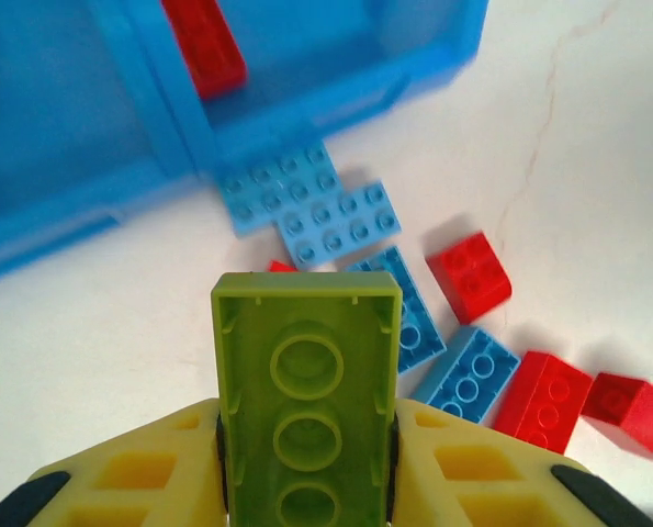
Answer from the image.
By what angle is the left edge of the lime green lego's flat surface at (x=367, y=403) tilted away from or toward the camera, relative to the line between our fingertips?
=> 2° away
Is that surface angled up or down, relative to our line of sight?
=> Down
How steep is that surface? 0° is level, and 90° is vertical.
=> 19°
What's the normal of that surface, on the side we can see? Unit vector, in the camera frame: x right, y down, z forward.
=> [0.01, 0.18, -0.98]
